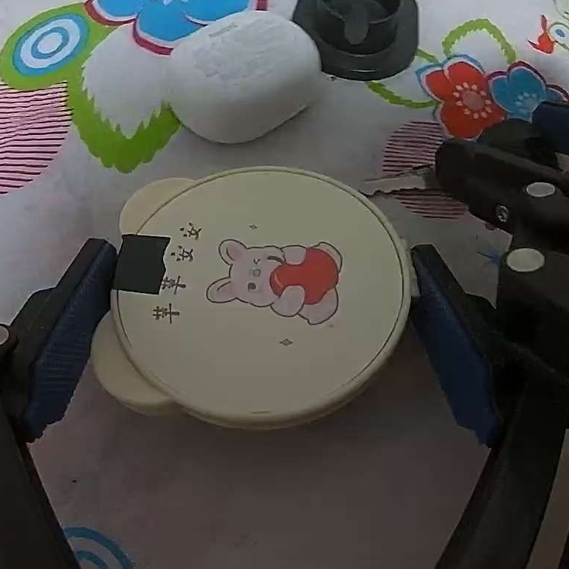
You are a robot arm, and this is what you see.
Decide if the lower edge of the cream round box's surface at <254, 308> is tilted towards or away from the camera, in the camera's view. Towards.
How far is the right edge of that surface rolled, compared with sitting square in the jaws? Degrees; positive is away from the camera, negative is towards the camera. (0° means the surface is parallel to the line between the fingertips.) -4
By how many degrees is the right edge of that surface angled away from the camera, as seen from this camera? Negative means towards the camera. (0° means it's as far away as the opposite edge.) -4
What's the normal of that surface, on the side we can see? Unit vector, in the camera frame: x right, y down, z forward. (-0.02, -0.45, -0.89)
